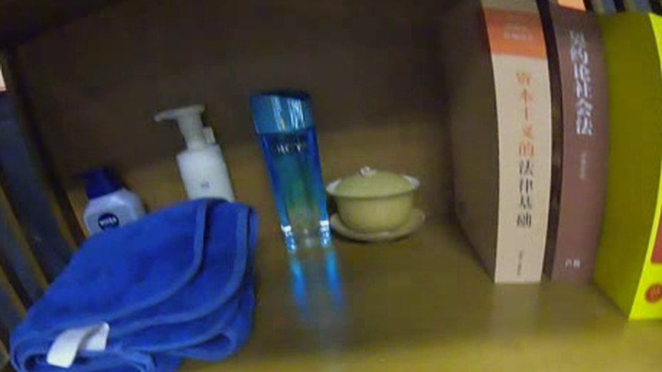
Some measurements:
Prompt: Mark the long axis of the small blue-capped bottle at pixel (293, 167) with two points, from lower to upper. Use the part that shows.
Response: (310, 246) and (275, 90)

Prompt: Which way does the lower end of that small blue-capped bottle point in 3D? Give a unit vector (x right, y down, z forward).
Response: [0.13, 0.94, 0.33]

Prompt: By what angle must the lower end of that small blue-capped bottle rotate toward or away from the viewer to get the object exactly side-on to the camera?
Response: Turn it toward the viewer by 17 degrees

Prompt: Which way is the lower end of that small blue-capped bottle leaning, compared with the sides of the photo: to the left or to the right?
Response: To the right

